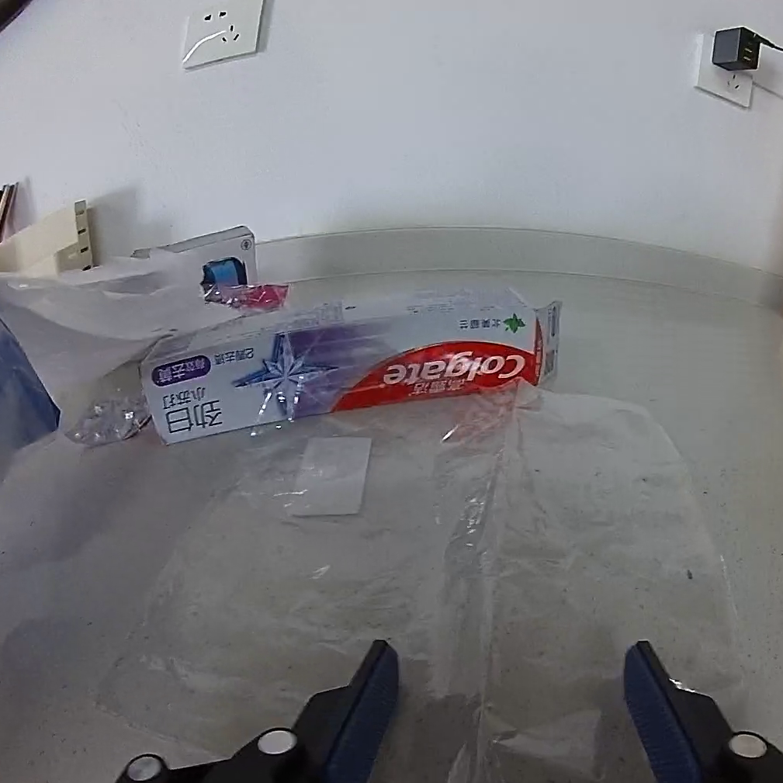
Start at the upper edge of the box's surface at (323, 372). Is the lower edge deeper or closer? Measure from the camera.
Deeper
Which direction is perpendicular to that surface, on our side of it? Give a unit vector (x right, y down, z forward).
x=0.12, y=0.36, z=-0.93
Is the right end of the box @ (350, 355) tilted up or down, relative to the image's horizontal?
Up
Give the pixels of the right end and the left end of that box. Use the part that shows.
(562, 333) and (145, 405)
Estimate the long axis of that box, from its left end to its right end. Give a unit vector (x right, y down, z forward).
x=0.99, y=-0.14, z=0.08
